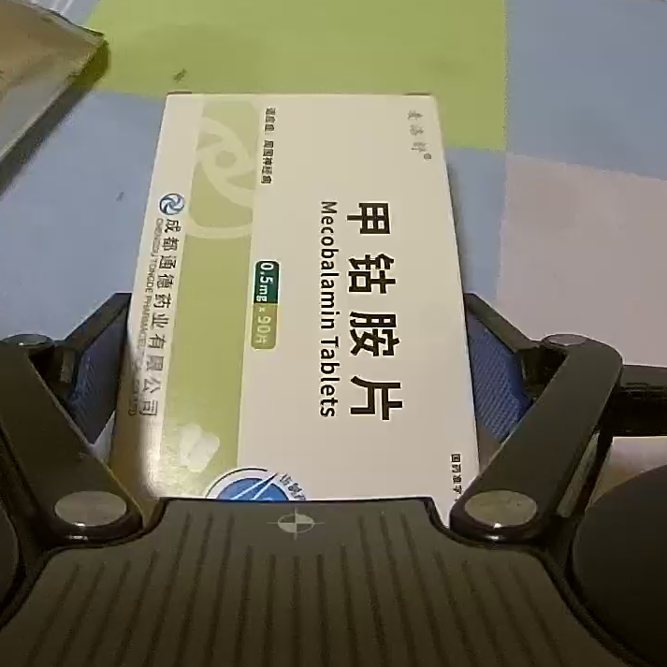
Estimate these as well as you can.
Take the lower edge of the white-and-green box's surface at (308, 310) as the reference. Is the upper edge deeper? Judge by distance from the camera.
yes
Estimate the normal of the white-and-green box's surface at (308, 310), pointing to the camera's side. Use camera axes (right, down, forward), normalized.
x=0.02, y=-0.40, z=-0.92
